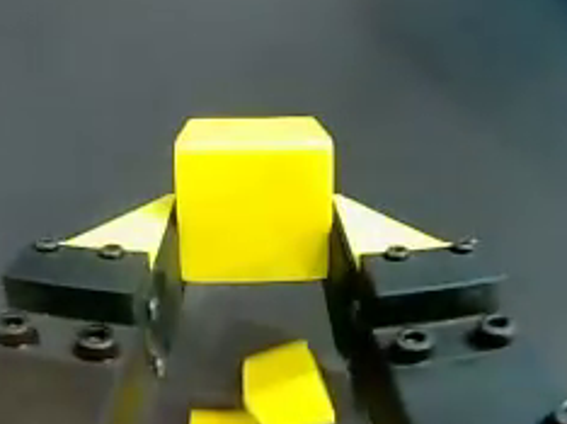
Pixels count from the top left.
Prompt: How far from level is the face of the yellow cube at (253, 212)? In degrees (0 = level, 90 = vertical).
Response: 6°

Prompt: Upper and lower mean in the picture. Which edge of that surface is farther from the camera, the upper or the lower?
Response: The lower edge

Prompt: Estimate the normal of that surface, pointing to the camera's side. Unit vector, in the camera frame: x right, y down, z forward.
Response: (0.04, 0.36, -0.93)

